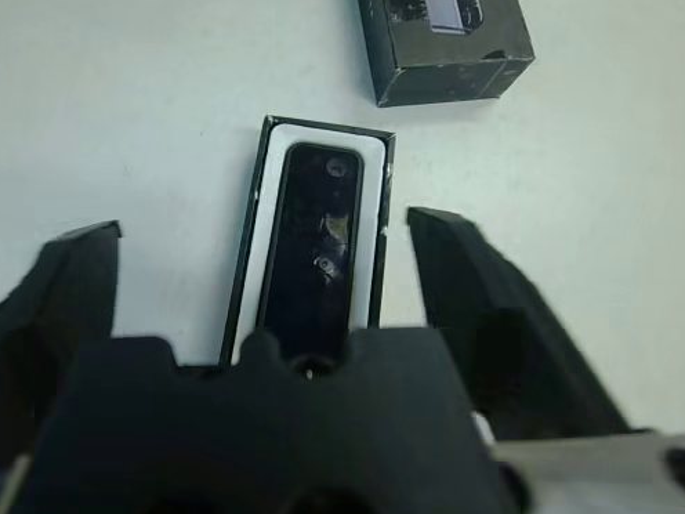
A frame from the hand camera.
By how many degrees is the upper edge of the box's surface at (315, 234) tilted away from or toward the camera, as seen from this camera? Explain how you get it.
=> Normal (right, down, forward): (0.18, -0.19, -0.97)
Result: away by 14 degrees
